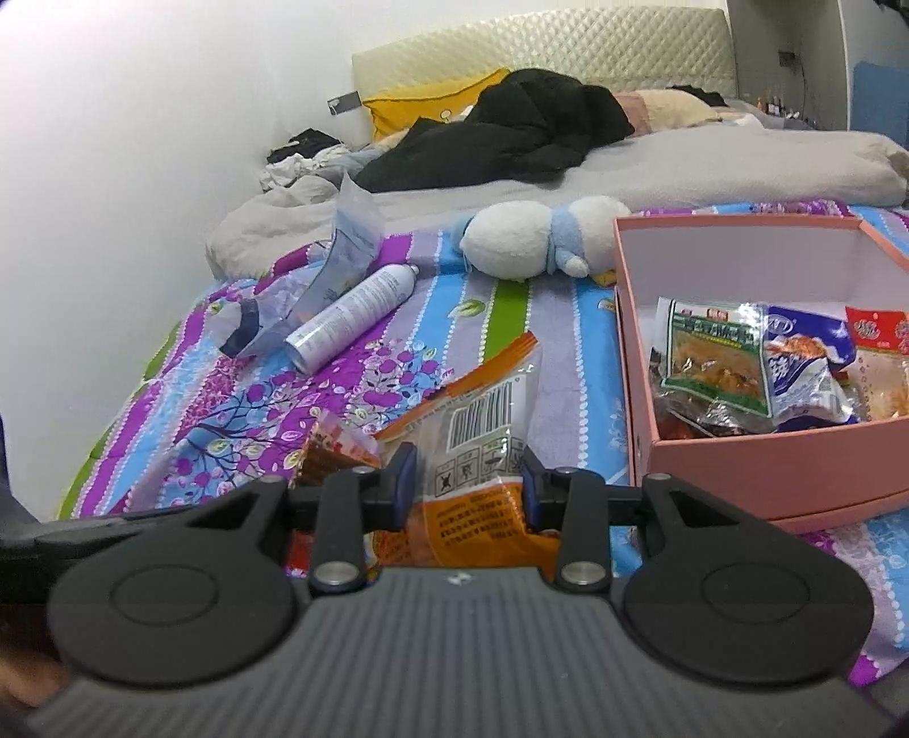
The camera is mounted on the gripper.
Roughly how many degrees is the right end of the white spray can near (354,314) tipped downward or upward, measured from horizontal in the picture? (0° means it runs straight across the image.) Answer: 39° upward
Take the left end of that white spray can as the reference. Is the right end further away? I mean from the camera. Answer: yes
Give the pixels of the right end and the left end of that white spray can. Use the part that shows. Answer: (415,266) and (294,364)
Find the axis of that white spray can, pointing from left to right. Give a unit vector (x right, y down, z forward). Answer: (0.59, -0.62, 0.51)
